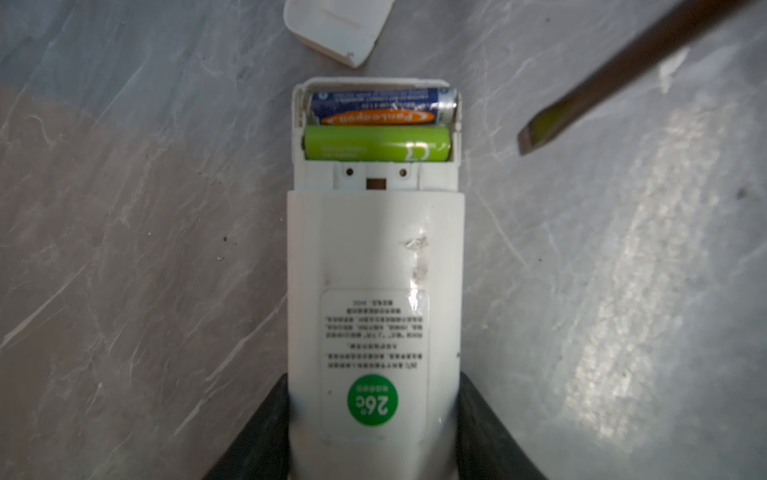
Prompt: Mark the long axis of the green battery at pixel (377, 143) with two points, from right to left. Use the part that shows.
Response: (450, 145) and (303, 142)

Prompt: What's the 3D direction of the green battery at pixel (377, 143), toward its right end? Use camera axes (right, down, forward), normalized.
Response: (1.00, 0.03, -0.02)

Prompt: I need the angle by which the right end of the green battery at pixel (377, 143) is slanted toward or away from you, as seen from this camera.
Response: 3° toward me.

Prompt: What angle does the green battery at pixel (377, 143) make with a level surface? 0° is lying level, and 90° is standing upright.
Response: 16°.

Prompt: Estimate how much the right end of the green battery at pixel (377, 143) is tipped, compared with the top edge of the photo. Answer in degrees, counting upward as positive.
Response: -1

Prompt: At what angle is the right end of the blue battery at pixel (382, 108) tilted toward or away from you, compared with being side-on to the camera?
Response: 1° toward me.

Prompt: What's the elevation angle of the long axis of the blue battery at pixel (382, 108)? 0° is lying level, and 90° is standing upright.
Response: 17°.

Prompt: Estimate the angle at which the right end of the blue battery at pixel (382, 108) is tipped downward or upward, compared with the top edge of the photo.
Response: 0°.

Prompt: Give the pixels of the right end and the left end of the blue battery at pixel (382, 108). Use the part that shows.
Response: (456, 107) and (308, 108)

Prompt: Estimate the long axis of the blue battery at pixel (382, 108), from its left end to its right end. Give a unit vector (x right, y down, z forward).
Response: (1.00, 0.01, -0.01)

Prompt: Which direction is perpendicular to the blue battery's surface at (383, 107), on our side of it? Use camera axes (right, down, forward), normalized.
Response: (-0.01, -0.08, -1.00)

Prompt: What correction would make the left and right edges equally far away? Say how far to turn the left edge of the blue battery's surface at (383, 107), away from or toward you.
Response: Turn it 1° toward me.

